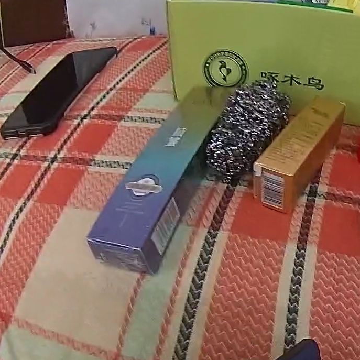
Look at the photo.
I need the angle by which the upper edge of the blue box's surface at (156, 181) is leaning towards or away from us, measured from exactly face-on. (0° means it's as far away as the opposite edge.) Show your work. Normal (right, down, forward): (-0.21, -0.73, -0.65)
Result: away by 49°
